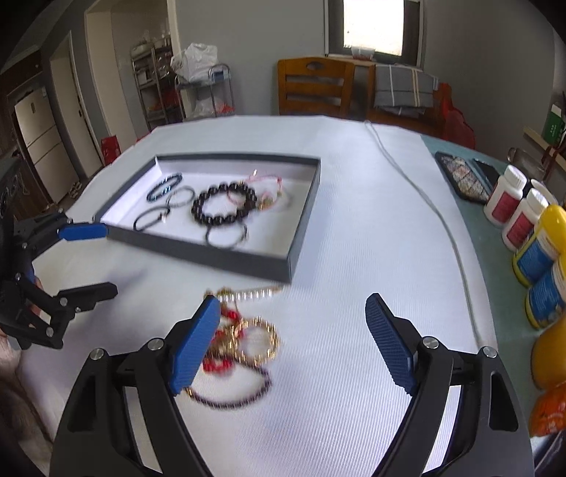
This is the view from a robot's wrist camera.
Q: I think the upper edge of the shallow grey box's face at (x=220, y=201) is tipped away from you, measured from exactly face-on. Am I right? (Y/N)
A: Y
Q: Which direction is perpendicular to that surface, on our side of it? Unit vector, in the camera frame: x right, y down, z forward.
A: [-0.06, -0.66, -0.75]
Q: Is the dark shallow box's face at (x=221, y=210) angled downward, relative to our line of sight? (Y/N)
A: N
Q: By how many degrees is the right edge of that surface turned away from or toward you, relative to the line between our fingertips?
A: 2° toward me
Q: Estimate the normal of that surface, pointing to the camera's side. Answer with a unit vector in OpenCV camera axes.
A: [-0.06, -0.66, -0.75]
